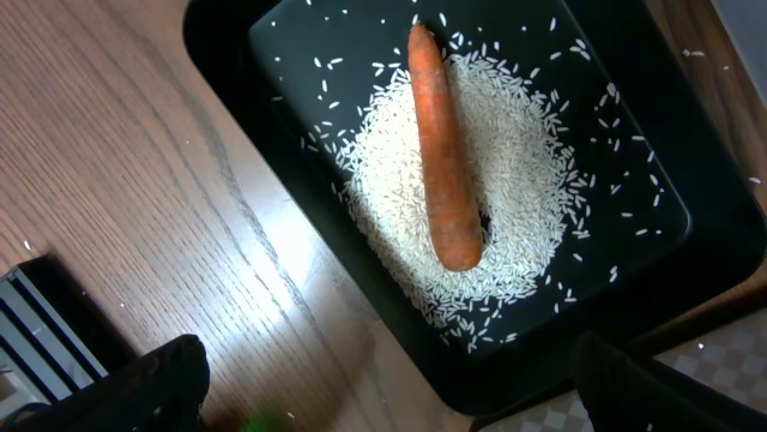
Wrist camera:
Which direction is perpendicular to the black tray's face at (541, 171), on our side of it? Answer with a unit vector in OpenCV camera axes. x=-0.09, y=0.20, z=-0.98
